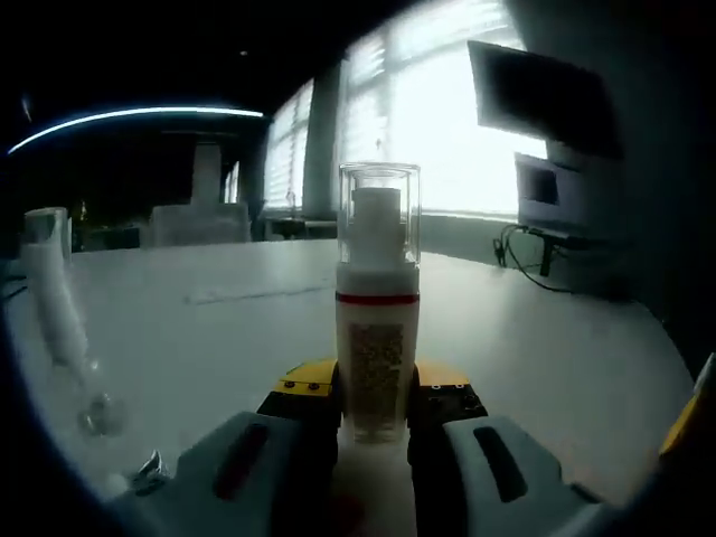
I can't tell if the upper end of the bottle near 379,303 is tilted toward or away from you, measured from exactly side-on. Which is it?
toward

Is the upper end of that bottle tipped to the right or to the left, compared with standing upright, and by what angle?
left by 3 degrees

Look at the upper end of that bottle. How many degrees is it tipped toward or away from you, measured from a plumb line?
away by 5 degrees

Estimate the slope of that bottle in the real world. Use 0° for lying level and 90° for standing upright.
85 degrees

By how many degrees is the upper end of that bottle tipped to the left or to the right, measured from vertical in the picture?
right by 1 degree

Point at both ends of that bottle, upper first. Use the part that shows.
380,163 and 375,442

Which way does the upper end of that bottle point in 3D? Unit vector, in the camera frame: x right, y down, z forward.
[0.00, -0.99, -0.14]

